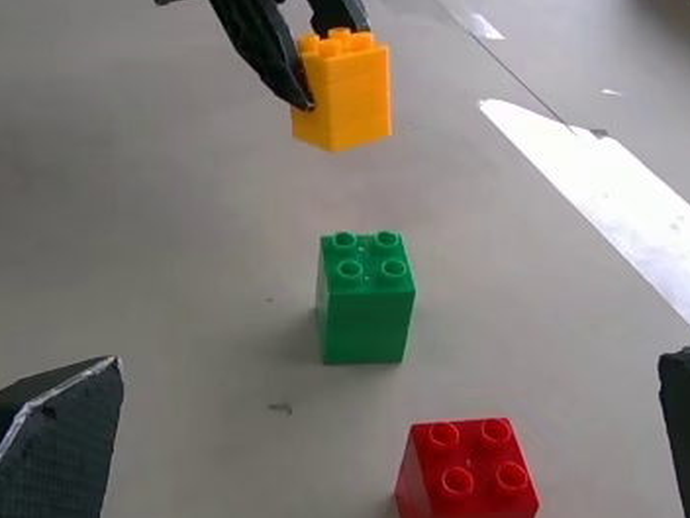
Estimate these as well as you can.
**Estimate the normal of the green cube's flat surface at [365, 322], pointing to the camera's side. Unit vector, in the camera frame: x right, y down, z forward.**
x=0.13, y=0.64, z=-0.76

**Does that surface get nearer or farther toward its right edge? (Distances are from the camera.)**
farther

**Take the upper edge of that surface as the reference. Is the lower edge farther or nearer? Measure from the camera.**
farther

